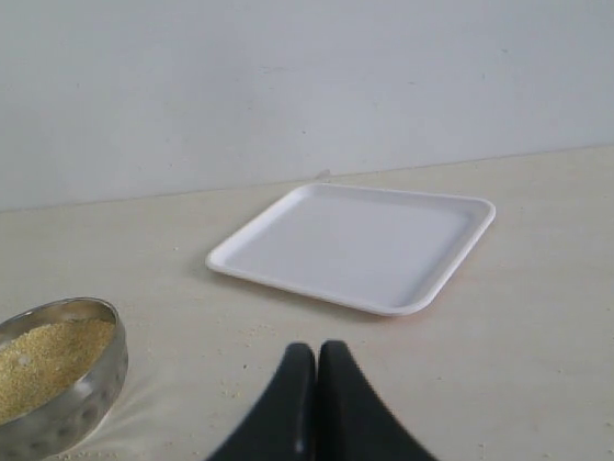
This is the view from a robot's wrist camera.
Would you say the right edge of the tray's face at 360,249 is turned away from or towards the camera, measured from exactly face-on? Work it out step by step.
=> Normal (right, down, forward): (-0.23, -0.85, -0.47)
Result: Towards
